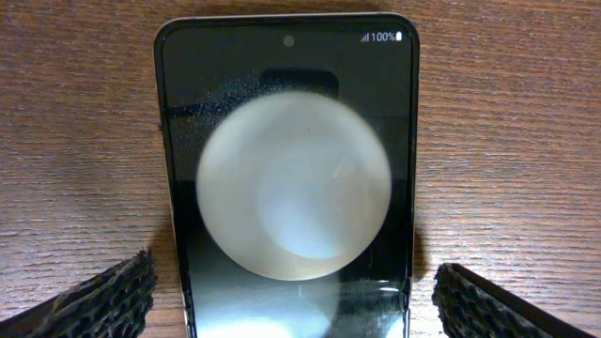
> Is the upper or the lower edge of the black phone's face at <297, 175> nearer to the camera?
the upper edge
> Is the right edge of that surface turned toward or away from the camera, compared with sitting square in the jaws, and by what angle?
away from the camera by 3 degrees
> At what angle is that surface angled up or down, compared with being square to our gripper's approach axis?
up by 16 degrees
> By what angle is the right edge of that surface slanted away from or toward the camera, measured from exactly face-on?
away from the camera by 2 degrees
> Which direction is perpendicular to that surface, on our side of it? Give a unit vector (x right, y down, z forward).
[0.05, 0.18, -0.98]
